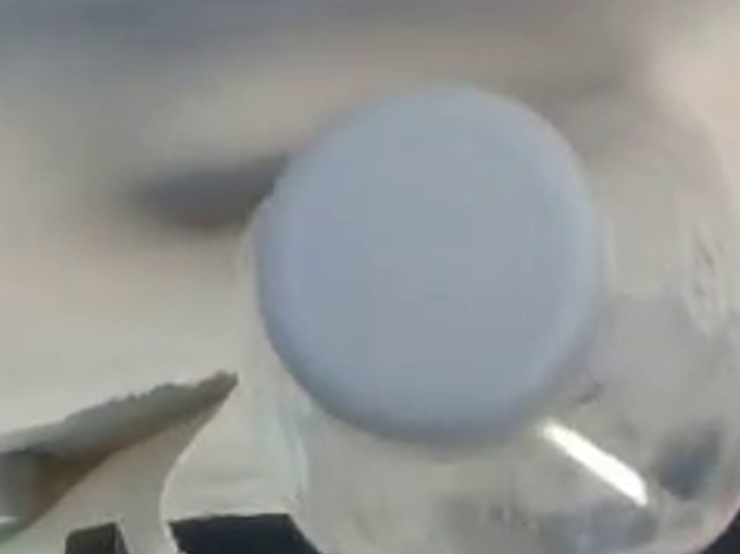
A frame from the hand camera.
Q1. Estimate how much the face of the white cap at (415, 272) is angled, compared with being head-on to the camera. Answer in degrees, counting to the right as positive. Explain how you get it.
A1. Normal (right, down, forward): [-0.05, -0.17, -0.99]
Result: -1

